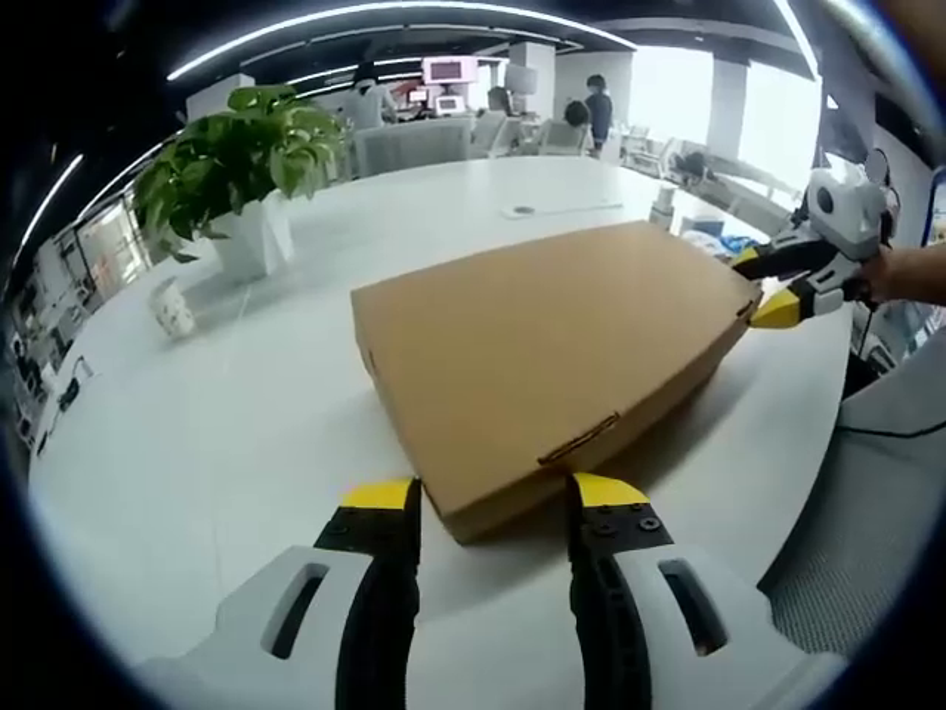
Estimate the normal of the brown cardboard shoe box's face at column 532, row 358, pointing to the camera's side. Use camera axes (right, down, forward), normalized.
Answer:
[-0.05, -0.69, -0.72]
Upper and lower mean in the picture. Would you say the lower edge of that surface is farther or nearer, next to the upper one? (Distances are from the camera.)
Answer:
Nearer
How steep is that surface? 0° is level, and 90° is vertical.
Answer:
1°
